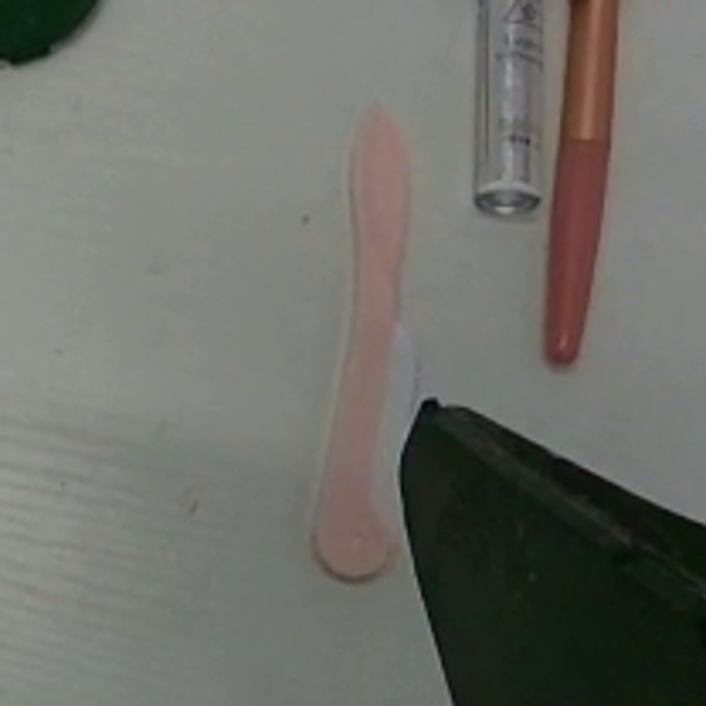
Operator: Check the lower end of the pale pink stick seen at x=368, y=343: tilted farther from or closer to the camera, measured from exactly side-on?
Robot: Closer
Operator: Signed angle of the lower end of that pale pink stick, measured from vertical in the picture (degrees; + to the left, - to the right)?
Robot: 6
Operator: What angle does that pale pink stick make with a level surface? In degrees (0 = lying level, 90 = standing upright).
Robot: 0 degrees
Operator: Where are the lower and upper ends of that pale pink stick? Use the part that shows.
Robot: x=344, y=581 and x=391, y=107
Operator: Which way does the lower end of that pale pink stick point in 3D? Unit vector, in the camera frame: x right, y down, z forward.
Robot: [-0.10, 0.95, -0.30]
